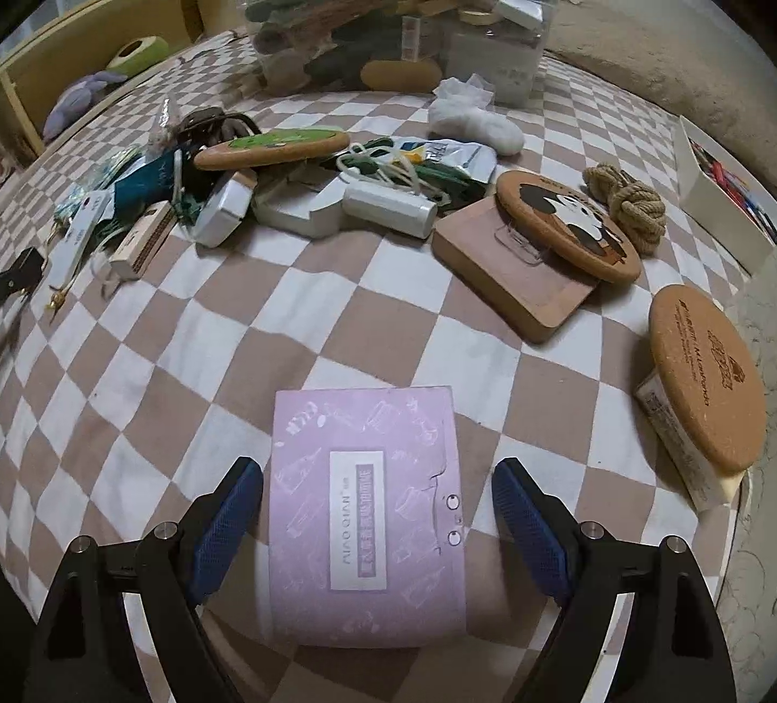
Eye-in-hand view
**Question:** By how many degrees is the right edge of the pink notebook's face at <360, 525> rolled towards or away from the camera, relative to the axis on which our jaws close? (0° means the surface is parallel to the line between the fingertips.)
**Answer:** 2° towards

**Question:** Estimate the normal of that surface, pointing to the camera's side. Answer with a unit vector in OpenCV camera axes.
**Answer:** (0.00, -0.47, -0.88)

